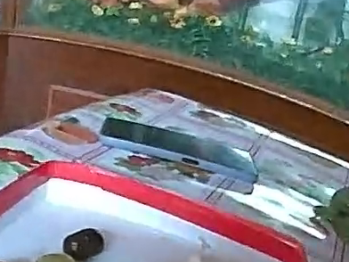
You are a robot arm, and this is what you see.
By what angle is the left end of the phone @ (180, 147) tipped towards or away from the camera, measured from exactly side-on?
towards by 4 degrees
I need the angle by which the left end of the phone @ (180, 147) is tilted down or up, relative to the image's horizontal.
up by 15 degrees
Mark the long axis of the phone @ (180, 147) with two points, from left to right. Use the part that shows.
(100, 128) and (259, 170)
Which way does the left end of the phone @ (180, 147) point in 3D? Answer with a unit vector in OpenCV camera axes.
(-0.97, -0.24, -0.05)
